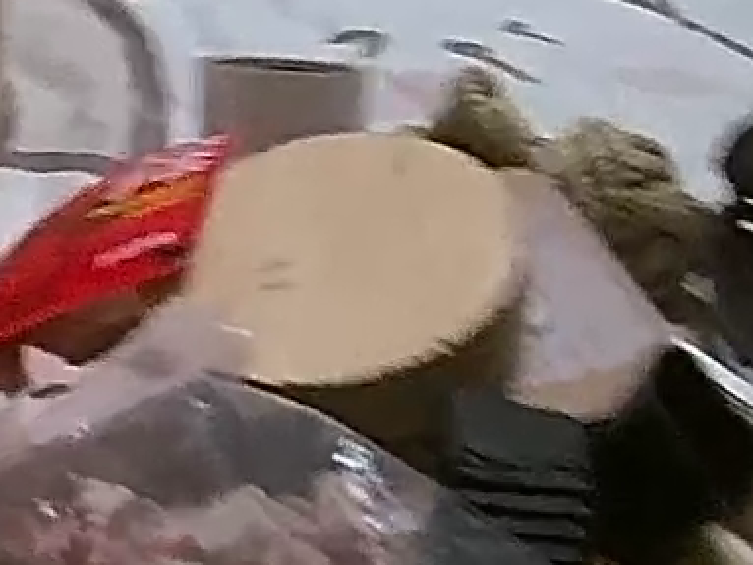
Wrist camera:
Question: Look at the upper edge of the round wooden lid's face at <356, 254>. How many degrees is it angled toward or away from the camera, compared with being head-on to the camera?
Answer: 48 degrees away from the camera

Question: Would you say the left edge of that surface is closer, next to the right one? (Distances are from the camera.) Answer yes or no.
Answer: no

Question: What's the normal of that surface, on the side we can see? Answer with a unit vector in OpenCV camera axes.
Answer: [-0.14, -0.72, -0.68]

